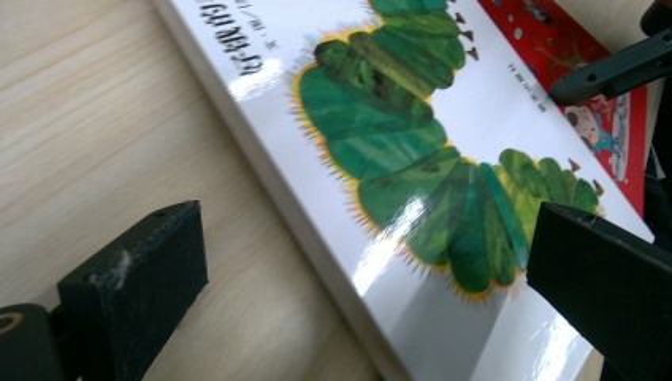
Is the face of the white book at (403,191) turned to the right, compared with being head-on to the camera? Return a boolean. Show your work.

Normal (right, down, forward): x=0.34, y=-0.34, z=-0.88
Result: True

